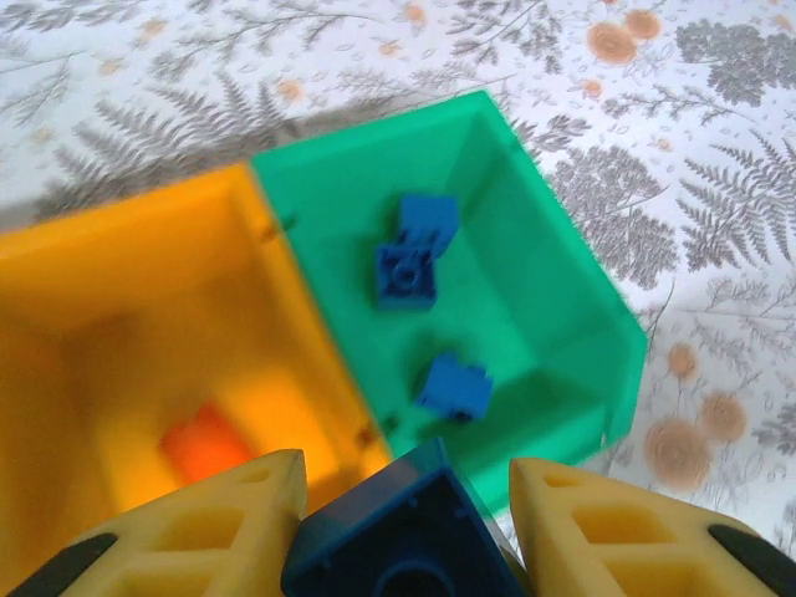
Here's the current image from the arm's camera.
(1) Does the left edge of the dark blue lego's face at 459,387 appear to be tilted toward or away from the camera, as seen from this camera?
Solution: toward
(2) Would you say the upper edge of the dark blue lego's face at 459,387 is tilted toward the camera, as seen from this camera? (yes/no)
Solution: no
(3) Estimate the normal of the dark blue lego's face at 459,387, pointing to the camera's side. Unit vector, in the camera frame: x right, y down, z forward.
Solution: x=0.17, y=-0.34, z=-0.93
